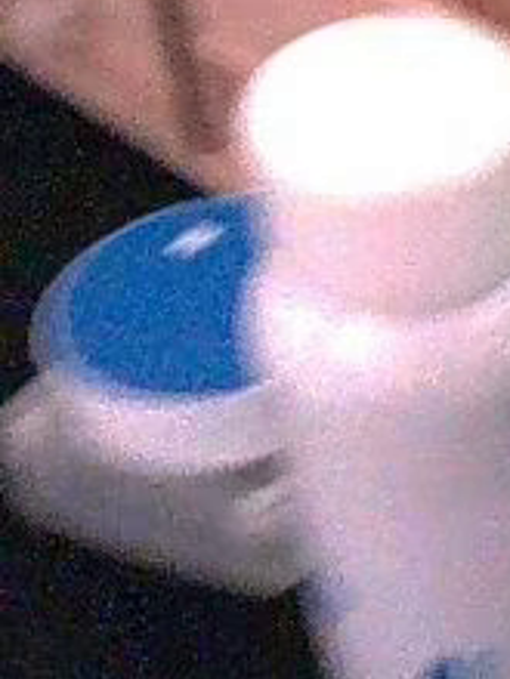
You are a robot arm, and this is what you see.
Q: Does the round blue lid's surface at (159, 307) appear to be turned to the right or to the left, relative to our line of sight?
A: Left
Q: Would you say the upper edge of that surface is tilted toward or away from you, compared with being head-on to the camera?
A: Away
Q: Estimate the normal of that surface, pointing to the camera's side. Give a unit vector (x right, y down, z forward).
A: (-0.19, -0.64, -0.74)
